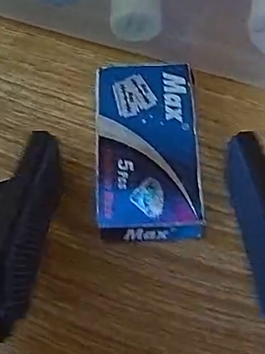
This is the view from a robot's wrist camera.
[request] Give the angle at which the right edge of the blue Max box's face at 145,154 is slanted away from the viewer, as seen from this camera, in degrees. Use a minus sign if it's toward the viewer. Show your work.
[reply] Normal (right, down, forward): (0.00, -0.32, -0.95)
Result: 1
